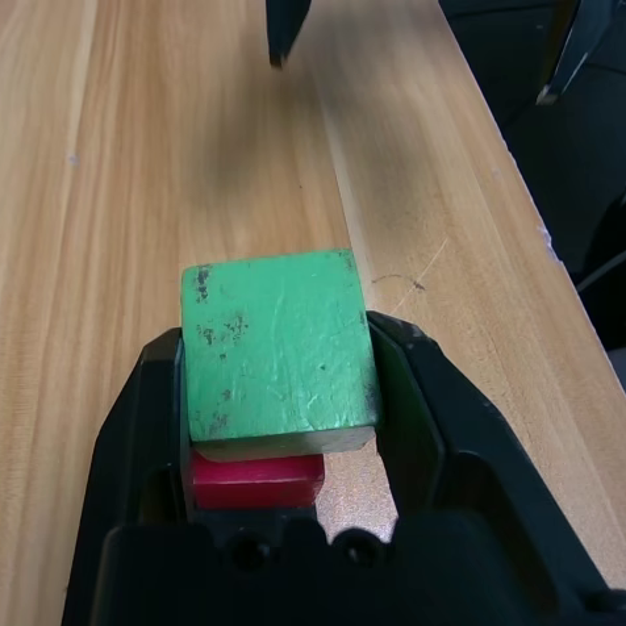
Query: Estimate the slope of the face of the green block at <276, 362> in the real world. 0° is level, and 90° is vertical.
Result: 8 degrees
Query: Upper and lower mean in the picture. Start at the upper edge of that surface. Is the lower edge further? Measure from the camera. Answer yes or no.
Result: no
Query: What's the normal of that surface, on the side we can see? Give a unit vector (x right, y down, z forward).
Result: x=0.05, y=-0.42, z=-0.91
